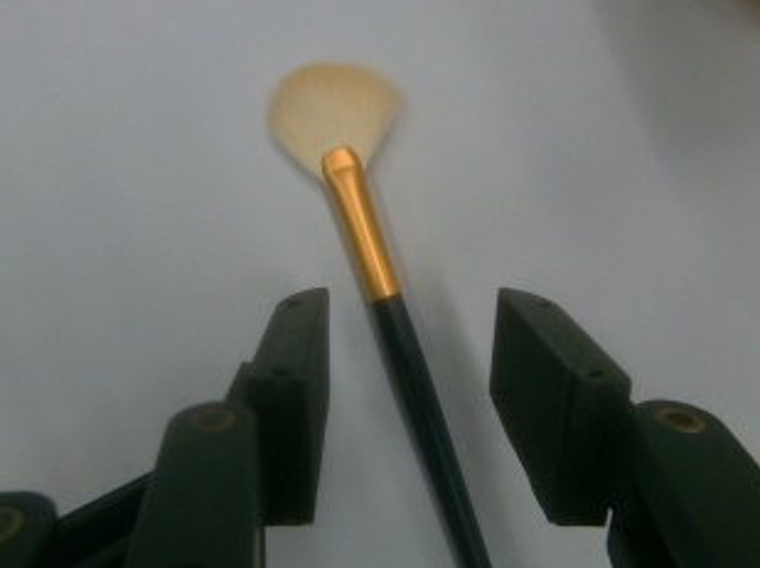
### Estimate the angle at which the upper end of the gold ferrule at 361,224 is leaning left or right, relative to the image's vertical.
left by 19 degrees

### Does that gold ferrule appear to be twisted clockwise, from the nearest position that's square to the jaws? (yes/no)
no

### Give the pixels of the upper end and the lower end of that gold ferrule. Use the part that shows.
336,149 and 386,297

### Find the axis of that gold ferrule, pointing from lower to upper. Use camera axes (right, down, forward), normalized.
[-0.32, -0.95, 0.00]

